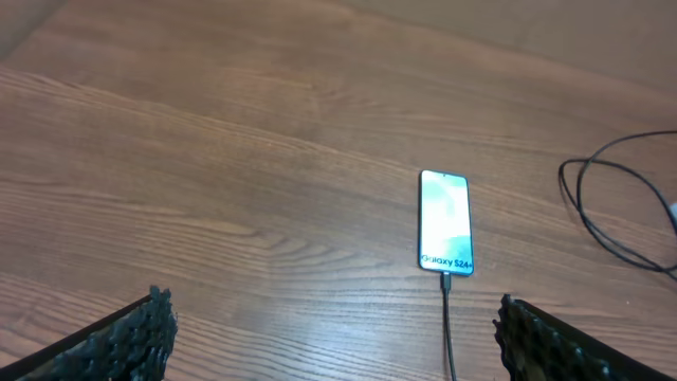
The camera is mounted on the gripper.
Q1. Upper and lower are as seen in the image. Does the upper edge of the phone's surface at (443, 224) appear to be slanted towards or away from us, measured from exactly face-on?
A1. Away from us.

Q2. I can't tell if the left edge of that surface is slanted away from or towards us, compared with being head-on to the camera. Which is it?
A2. Towards us.

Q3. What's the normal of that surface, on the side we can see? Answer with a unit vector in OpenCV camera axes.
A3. (0.12, -0.49, -0.86)

